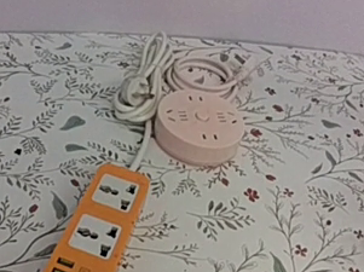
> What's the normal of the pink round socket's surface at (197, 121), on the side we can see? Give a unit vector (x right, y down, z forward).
[0.22, -0.72, -0.66]
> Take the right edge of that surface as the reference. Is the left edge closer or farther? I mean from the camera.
Closer
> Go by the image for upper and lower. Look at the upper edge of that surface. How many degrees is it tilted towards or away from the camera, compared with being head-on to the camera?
50 degrees away
